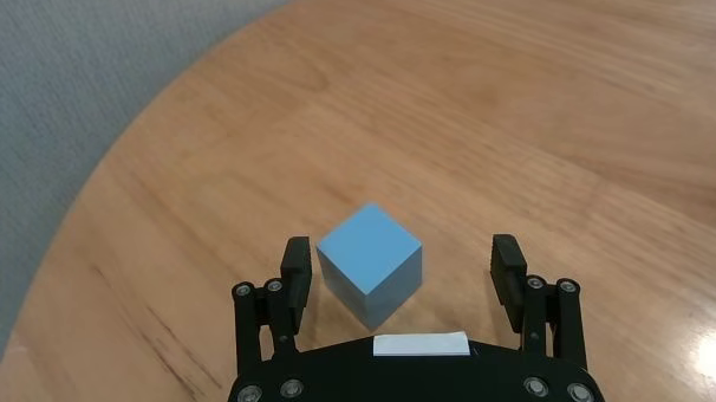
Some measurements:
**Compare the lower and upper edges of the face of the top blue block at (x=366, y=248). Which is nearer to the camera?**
lower

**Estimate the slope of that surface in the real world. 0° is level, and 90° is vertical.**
0 degrees

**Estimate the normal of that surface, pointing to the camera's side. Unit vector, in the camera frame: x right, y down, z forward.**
x=-0.10, y=-0.61, z=-0.79

